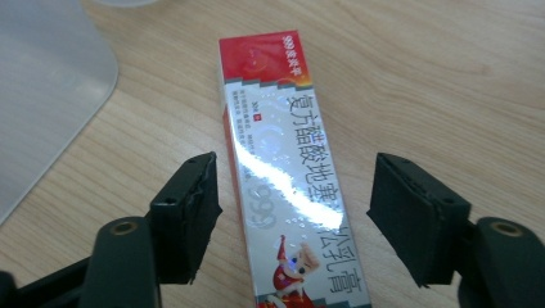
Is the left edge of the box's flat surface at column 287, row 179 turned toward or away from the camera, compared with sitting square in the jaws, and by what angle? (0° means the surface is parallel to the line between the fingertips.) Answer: 1 deg away
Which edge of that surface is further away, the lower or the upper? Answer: upper
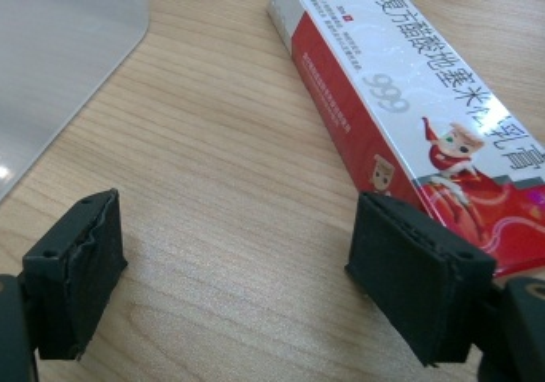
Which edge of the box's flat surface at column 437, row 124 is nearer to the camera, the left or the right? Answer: left
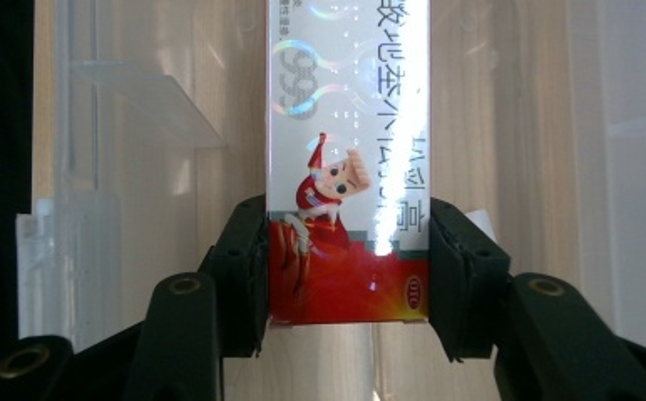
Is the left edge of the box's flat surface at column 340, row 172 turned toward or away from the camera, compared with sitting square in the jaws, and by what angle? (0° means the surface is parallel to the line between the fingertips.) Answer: 1 deg toward
